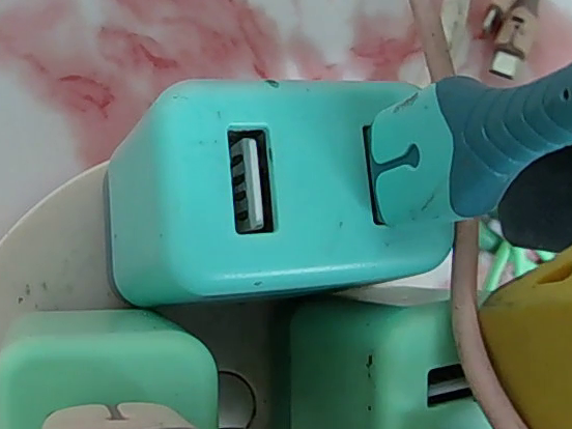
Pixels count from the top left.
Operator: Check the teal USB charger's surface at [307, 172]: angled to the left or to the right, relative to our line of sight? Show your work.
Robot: Normal (right, down, forward): [0.31, -0.14, -0.94]
Result: To the right.
